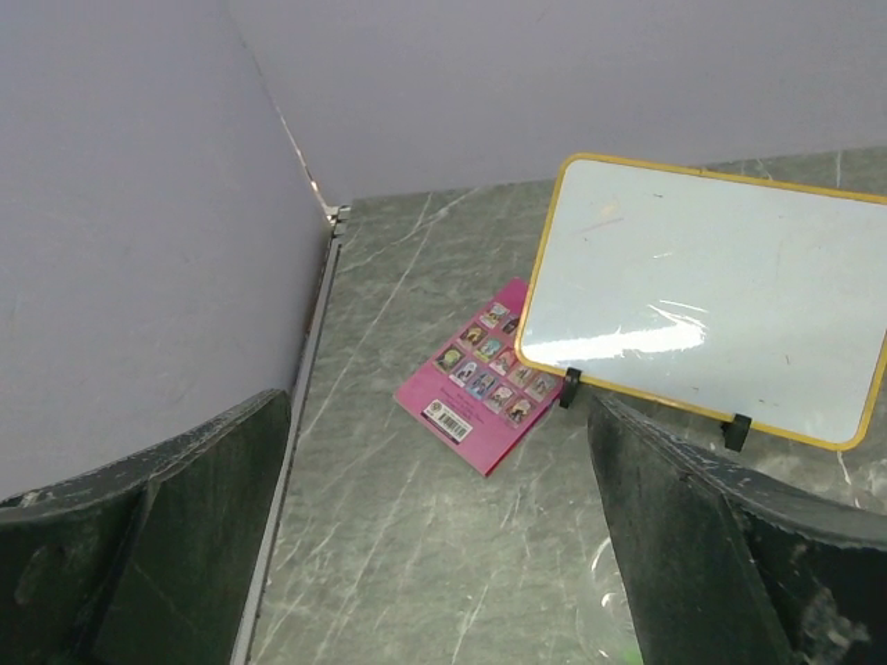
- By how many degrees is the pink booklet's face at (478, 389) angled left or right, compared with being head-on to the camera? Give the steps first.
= Normal (right, down, forward): [-0.17, -0.55, -0.82]
Result: Left by 7 degrees
